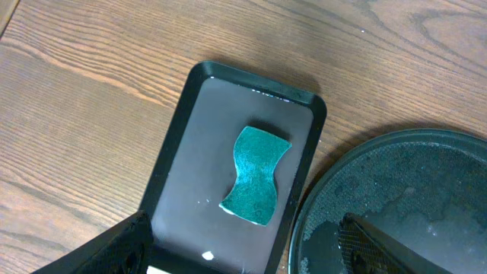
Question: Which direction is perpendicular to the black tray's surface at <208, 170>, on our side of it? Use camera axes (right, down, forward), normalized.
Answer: (-0.06, -0.12, -0.99)

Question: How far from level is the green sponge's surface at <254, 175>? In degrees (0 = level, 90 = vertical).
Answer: 3 deg

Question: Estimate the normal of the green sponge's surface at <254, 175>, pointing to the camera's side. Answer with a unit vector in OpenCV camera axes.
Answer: (-0.03, -0.11, -0.99)

